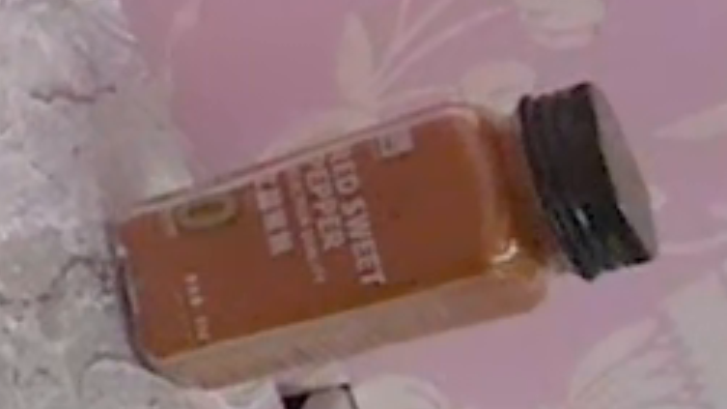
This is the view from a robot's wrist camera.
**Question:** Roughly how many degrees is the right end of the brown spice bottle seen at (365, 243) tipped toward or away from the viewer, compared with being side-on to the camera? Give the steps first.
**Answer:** Ends: right (634, 159); left (127, 316)
Axis, left to right (right, down, forward): [0.92, -0.32, -0.23]
Result: 14° toward

